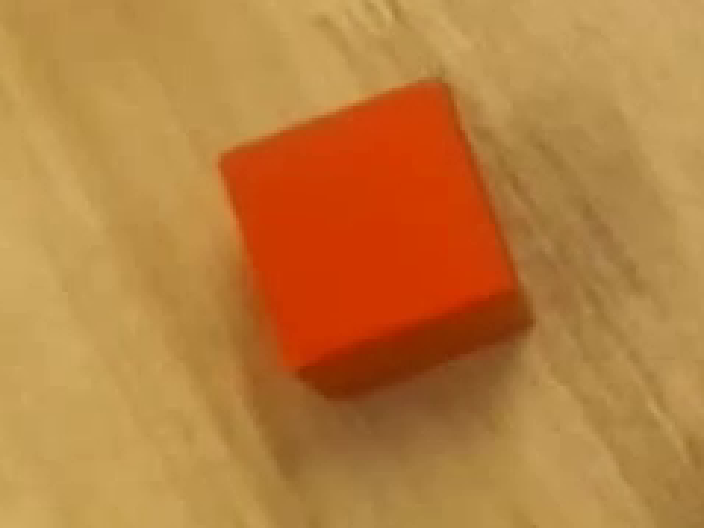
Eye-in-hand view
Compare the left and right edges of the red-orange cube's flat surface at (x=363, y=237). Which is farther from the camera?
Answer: the left edge
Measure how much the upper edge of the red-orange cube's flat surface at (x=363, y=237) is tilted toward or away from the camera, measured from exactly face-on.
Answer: 14° away from the camera
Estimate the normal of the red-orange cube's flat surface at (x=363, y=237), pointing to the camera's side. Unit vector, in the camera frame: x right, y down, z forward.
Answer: [-0.16, -0.22, -0.96]
